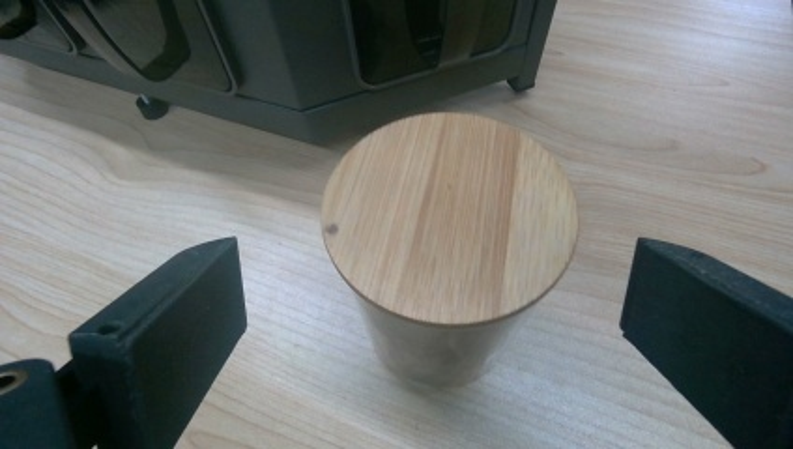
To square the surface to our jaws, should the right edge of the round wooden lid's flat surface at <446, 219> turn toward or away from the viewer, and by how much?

turn it 3° away from the viewer

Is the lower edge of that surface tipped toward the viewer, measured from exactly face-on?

yes

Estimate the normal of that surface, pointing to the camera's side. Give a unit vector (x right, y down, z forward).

[-0.04, -0.52, -0.86]

